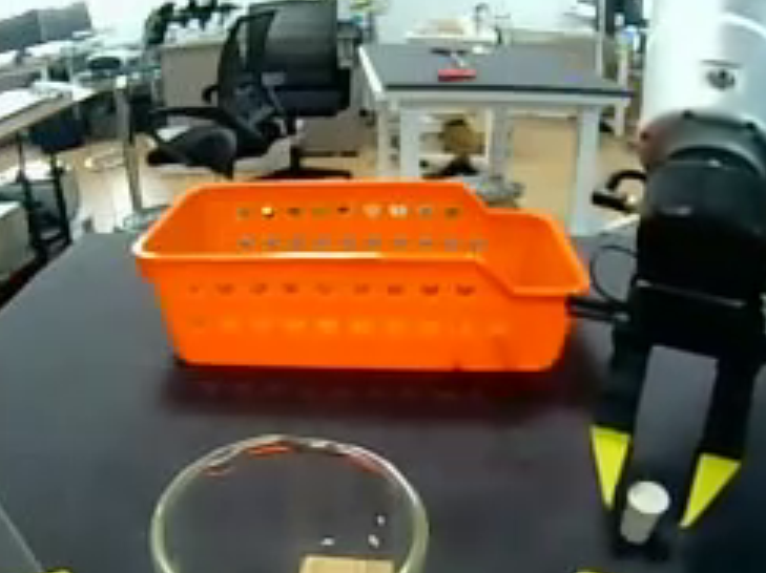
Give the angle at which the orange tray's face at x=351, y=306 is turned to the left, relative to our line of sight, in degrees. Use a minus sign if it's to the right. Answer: 6
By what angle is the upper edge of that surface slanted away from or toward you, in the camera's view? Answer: Toward by 38°.
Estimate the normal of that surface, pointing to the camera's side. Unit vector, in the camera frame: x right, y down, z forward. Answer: x=-0.04, y=0.59, z=-0.81
